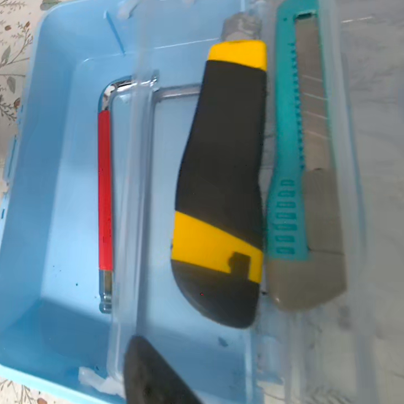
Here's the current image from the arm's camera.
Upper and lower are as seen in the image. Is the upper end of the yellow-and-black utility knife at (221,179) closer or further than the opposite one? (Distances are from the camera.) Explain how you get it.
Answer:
Ends: upper (237,40); lower (205,320)
Axis, lower to upper (right, down, forward): x=0.15, y=-0.94, z=0.30
Result: further
